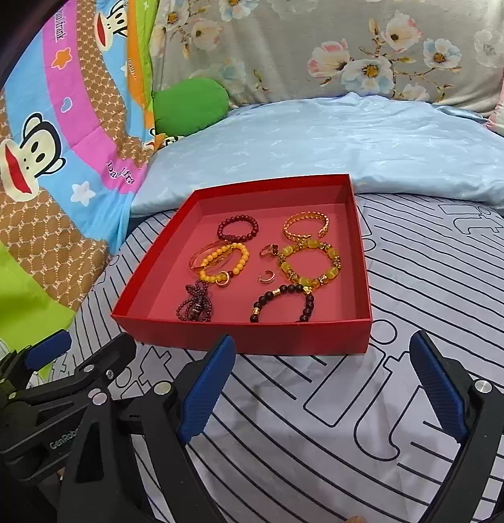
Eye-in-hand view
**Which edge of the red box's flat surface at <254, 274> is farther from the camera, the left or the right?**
The left edge

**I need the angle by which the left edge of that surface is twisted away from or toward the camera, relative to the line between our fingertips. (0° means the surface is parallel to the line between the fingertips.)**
4 degrees away from the camera

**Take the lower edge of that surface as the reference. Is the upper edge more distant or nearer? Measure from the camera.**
More distant

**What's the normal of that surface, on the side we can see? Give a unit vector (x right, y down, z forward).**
(-0.26, -0.72, -0.64)

